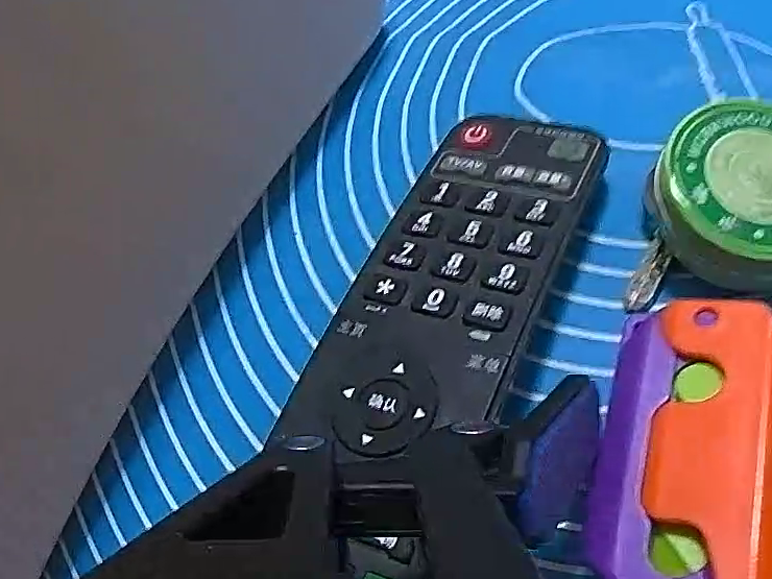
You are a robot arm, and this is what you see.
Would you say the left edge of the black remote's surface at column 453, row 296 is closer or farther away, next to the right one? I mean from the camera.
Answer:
farther away
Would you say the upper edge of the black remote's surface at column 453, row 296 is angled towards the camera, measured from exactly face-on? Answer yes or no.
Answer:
no
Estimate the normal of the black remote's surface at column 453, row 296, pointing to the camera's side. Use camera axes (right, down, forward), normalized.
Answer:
(-0.28, -0.62, -0.73)
